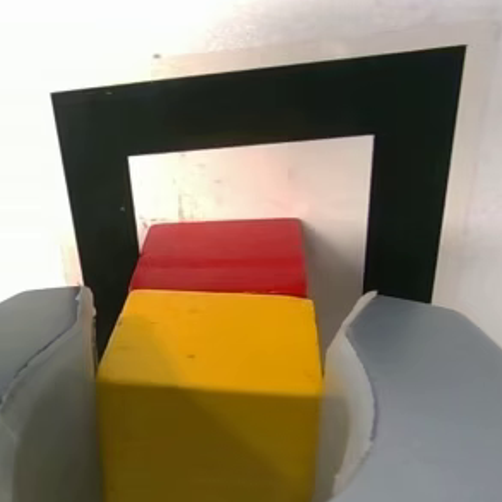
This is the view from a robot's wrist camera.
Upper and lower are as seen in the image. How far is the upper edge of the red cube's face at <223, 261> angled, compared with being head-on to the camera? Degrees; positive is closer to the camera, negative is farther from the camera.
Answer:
-66
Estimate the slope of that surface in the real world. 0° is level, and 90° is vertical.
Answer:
89 degrees
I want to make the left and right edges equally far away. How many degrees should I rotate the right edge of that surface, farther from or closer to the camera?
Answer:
turn it farther from the camera by 4 degrees
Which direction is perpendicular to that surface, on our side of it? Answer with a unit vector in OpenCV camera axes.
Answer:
x=-0.01, y=-0.92, z=-0.40
